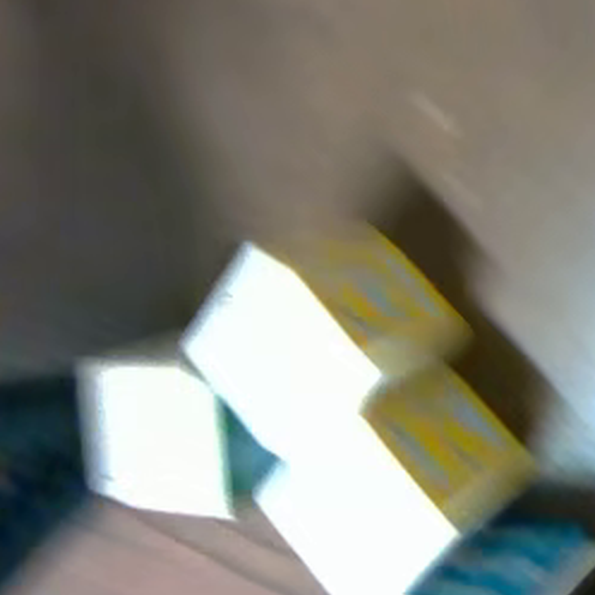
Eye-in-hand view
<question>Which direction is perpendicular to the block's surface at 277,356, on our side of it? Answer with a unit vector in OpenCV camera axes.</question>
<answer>(-0.71, 0.19, -0.68)</answer>
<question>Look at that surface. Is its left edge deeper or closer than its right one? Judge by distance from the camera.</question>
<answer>Deeper.</answer>
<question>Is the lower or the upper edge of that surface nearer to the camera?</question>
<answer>The upper edge.</answer>
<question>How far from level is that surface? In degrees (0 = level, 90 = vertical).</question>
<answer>1 deg.</answer>
